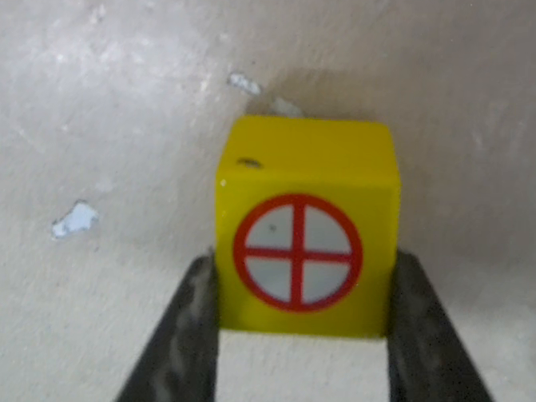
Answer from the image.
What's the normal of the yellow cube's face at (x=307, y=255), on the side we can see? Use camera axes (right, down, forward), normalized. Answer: (-0.10, 0.50, -0.86)
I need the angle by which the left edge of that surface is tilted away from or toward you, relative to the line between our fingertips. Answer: 3° away from me.
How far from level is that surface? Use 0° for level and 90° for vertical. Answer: 5°.
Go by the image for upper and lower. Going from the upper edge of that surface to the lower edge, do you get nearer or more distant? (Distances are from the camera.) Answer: More distant.
